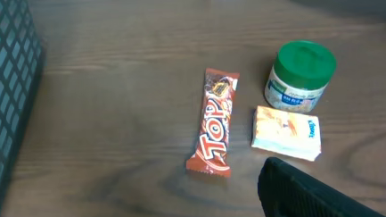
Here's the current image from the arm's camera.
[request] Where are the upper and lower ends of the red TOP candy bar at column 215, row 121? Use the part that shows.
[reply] column 222, row 70 and column 208, row 174
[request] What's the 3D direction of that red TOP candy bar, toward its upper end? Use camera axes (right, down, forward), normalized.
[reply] [0.16, -0.83, 0.53]
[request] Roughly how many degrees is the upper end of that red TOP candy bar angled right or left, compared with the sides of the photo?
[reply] right by 7 degrees
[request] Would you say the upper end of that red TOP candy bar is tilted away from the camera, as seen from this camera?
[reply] yes
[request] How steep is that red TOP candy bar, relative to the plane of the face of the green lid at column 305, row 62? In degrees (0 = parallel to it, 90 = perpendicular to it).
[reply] 1 degree
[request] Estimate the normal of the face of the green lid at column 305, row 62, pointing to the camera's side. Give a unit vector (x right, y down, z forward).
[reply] [0.01, -0.52, -0.85]
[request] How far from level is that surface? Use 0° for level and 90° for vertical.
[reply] 4 degrees
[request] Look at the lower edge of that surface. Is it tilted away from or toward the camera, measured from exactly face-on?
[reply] toward
